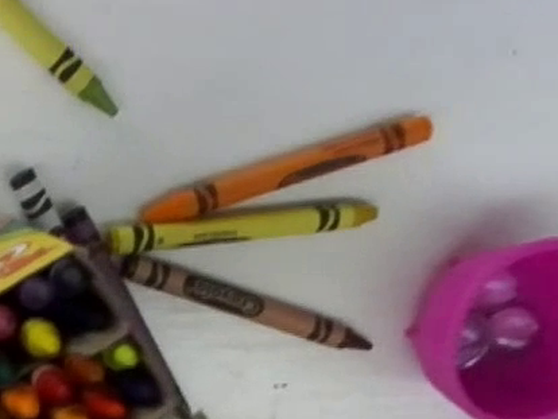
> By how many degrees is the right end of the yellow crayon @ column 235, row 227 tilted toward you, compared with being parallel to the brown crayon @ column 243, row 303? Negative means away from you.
2
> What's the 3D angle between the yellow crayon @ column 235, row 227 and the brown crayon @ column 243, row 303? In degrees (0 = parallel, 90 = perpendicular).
24°
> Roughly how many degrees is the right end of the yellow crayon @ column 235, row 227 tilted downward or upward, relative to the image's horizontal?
6° upward
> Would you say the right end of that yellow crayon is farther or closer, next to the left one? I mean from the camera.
farther
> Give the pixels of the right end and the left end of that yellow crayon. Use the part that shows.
column 376, row 211 and column 107, row 242
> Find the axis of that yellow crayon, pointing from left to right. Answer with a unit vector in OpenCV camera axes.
x=0.91, y=-0.06, z=0.41
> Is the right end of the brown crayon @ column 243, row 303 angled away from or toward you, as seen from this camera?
away from me
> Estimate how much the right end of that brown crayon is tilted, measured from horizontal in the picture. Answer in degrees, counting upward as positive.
-18
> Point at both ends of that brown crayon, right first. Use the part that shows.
column 372, row 346 and column 123, row 263
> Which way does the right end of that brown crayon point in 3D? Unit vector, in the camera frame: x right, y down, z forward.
x=0.83, y=0.35, z=0.44
